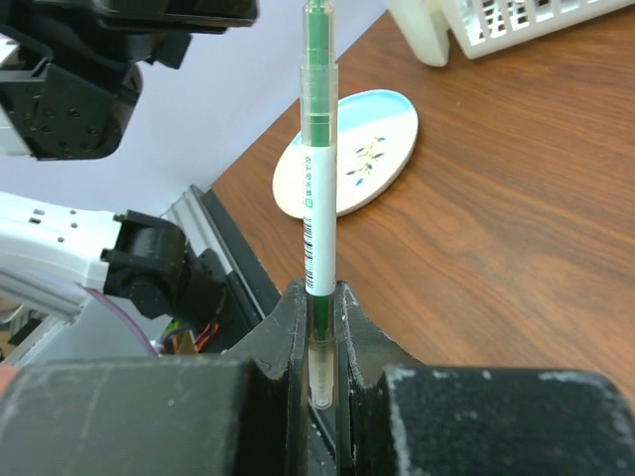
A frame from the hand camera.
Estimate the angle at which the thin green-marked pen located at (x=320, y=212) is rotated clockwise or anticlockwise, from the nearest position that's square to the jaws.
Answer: 0°
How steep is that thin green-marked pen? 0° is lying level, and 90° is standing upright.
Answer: 48°
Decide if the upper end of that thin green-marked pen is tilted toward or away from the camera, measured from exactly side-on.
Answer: toward the camera
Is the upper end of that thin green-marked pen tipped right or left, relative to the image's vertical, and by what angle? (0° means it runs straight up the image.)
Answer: 0°
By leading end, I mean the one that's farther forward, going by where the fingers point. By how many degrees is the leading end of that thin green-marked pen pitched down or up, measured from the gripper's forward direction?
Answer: up by 64°
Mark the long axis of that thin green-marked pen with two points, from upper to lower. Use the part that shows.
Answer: (x=319, y=0) and (x=321, y=409)
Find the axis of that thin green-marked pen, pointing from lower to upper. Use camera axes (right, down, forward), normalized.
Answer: [-0.01, -0.92, -0.40]
